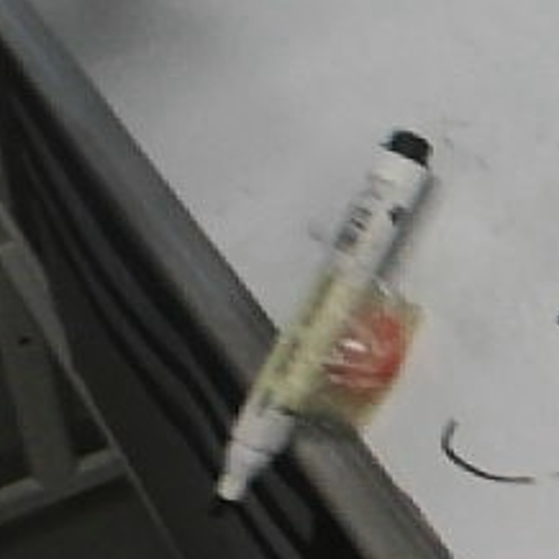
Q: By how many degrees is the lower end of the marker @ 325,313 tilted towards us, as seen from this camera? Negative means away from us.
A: 0
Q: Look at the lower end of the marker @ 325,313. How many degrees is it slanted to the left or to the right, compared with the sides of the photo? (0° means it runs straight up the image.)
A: 29 degrees to the left.
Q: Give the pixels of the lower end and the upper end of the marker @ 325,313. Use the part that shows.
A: 222,500 and 421,138
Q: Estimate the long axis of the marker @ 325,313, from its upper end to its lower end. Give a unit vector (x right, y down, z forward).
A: (-0.46, 0.89, -0.01)
